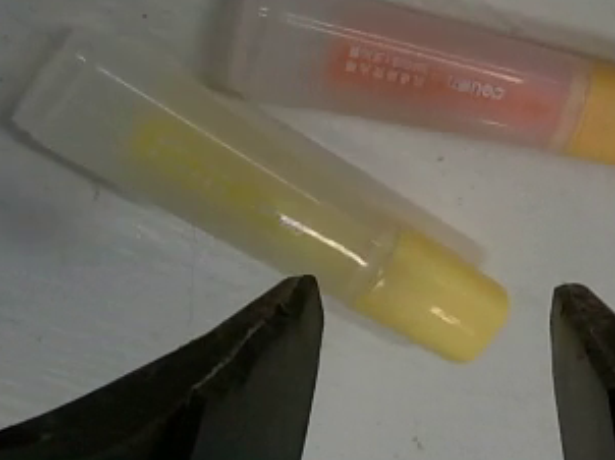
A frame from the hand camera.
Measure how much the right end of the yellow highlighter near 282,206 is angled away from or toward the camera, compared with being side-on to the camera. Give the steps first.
Ends: right 496,334; left 45,64
Axis, left to right (right, down, forward): (0.80, 0.48, 0.36)
Result: Away from the camera by 21°
